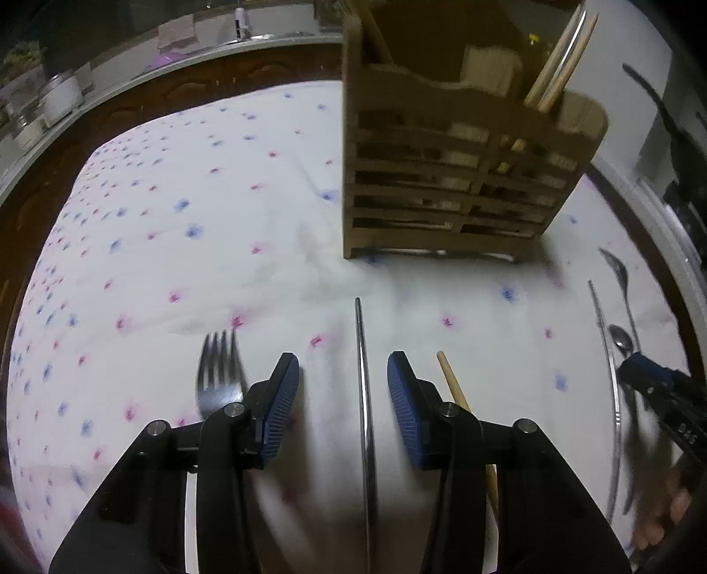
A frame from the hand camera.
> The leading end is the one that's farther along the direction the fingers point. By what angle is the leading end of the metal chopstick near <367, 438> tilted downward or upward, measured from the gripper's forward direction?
43° upward
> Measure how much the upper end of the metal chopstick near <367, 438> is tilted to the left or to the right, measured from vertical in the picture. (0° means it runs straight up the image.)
3° to the left
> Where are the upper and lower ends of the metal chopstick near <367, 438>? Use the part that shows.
<357, 297> and <373, 573>
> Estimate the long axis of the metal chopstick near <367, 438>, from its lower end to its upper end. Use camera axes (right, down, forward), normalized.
(-0.07, -0.85, 0.53)
